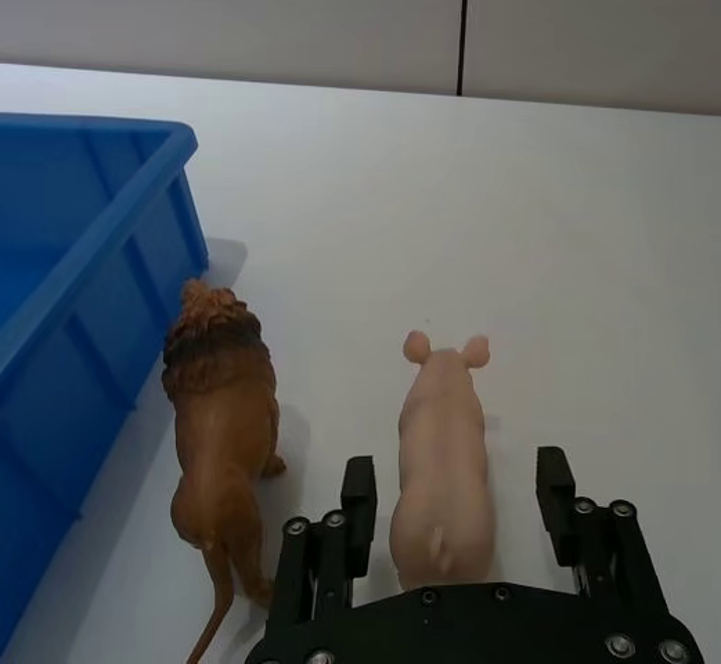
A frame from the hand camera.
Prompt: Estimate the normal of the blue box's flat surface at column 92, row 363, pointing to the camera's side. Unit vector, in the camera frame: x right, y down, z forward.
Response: [0.99, 0.10, -0.06]

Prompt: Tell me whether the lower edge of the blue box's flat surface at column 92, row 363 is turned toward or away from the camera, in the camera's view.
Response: away from the camera

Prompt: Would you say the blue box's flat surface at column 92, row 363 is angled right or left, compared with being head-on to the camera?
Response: right

